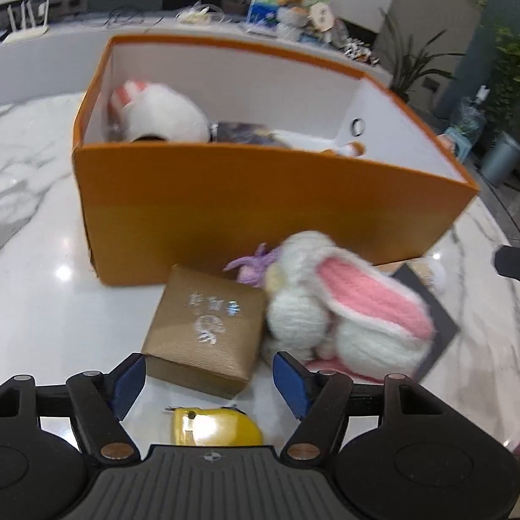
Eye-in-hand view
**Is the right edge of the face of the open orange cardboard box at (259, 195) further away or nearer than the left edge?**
Further away

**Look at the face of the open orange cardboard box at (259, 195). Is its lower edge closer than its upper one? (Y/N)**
N

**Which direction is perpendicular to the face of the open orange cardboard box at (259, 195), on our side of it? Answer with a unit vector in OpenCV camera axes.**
[0.25, 0.80, -0.55]

